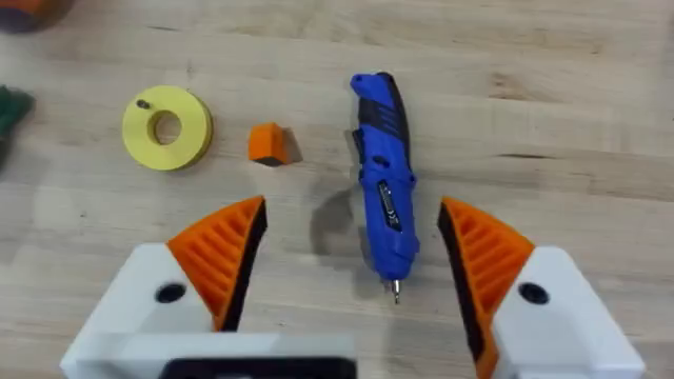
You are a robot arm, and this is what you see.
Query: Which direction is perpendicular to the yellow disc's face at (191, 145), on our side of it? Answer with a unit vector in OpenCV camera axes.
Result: x=-0.04, y=-0.01, z=-1.00
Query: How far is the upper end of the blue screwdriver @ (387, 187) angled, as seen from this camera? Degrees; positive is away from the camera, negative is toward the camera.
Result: 3
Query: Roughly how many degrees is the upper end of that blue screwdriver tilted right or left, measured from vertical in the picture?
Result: 5° left.
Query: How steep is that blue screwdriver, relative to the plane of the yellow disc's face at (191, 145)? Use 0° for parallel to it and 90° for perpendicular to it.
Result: 2°.
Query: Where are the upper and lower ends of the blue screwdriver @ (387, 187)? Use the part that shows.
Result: (376, 71) and (398, 303)
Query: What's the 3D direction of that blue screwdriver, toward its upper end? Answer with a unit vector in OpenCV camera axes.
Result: x=-0.08, y=-1.00, z=0.05
